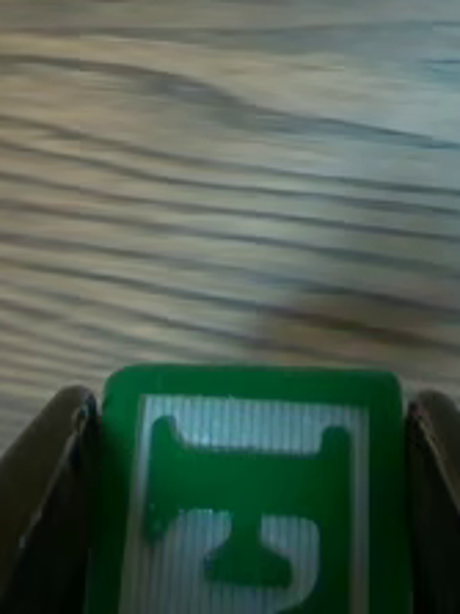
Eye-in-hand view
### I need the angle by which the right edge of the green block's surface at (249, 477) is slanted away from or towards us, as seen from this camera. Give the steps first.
Normal (right, down, forward): x=-0.03, y=-0.15, z=-0.99
Result: 1° towards us

